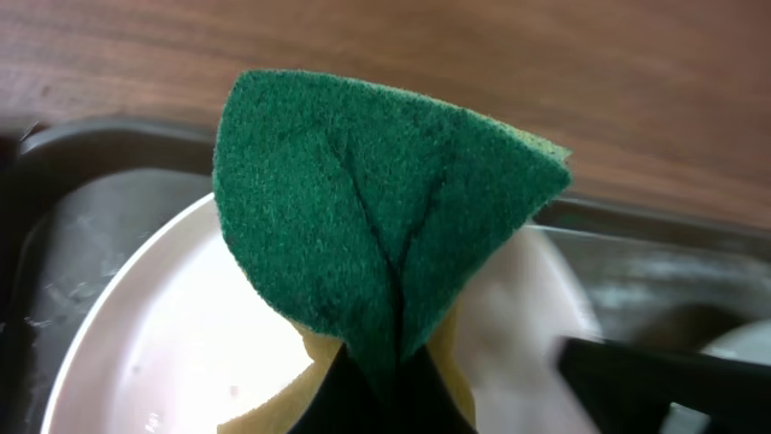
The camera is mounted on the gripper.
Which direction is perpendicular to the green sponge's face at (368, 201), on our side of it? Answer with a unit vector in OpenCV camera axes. [-0.01, -0.02, -1.00]
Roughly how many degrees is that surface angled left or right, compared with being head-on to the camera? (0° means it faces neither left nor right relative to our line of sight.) 3 deg left
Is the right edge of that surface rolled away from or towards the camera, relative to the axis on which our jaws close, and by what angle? 1 deg towards
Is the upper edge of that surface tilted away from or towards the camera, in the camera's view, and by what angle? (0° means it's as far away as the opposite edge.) 3 deg away
